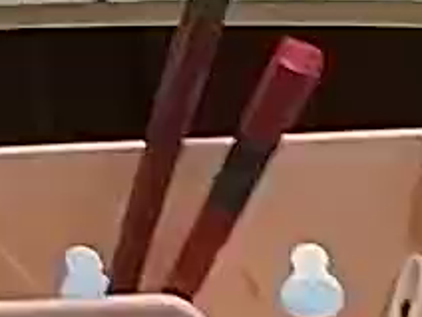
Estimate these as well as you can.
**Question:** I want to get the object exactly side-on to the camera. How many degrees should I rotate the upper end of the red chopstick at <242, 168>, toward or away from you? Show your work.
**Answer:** Ends: upper <308, 42>; lower <176, 296>
Axis, lower to upper (right, down, forward): x=0.29, y=-0.61, z=-0.74
Result: turn it 48 deg away from me

